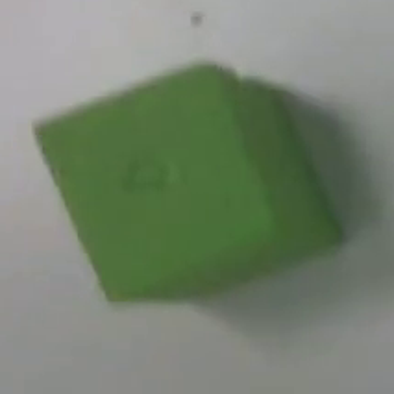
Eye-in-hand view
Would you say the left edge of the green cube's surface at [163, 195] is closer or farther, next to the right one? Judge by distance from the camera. farther
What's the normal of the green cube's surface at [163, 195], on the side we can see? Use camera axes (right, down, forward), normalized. (-0.38, -0.07, -0.92)
